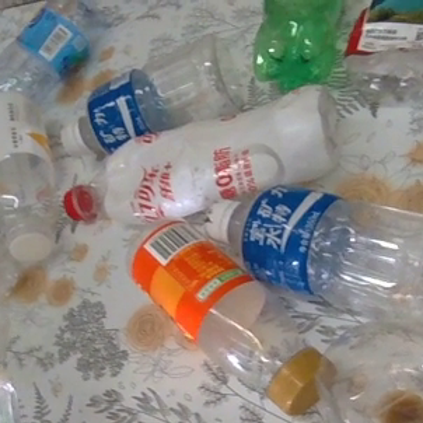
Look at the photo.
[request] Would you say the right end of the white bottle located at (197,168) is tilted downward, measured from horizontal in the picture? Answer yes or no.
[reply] no
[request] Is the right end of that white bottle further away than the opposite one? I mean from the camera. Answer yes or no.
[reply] no
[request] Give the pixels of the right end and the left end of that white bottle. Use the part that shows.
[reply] (338,125) and (65,209)
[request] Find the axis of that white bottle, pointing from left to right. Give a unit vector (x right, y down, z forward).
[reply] x=0.87, y=-0.21, z=-0.44
